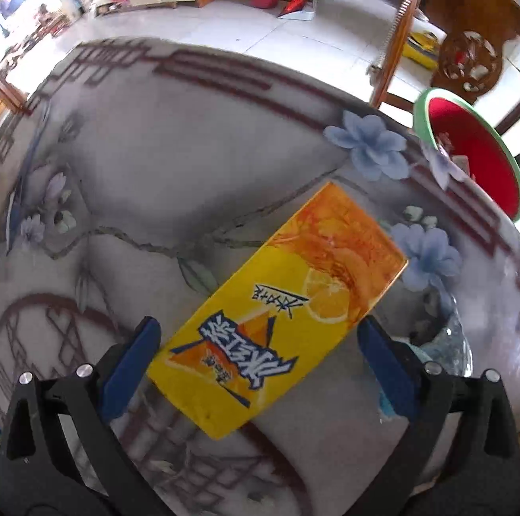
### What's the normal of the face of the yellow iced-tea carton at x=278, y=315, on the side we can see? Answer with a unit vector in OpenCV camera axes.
(-0.07, -0.11, -0.99)

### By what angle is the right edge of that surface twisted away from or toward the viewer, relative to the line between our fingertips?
5 degrees toward the viewer

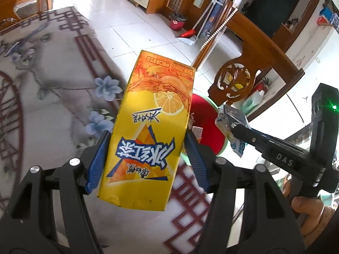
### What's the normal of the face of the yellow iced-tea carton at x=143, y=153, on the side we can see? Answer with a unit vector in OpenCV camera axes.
(0.30, -0.16, -0.94)

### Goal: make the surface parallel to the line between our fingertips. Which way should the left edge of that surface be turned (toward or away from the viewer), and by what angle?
turn it 9 degrees away from the viewer

